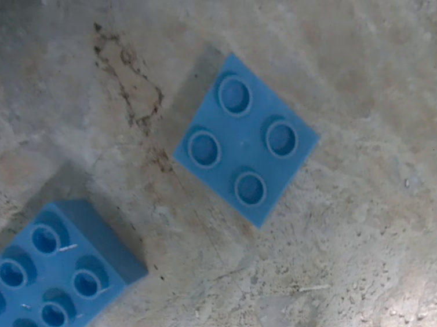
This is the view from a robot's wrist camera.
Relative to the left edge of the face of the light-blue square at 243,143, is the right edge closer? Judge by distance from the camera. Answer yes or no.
Yes
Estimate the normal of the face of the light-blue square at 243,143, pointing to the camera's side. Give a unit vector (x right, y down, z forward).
[-0.23, 0.05, -0.97]
